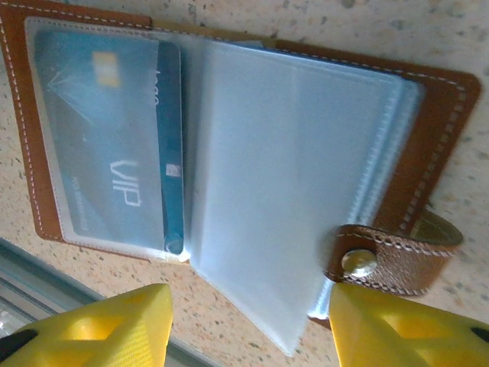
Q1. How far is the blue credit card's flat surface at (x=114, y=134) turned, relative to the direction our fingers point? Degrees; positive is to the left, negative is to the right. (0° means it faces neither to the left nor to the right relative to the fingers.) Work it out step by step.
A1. Normal (right, down, forward): x=-0.20, y=0.42, z=-0.89
Fingers: x=0.01, y=-0.43, z=0.90
Result: 11

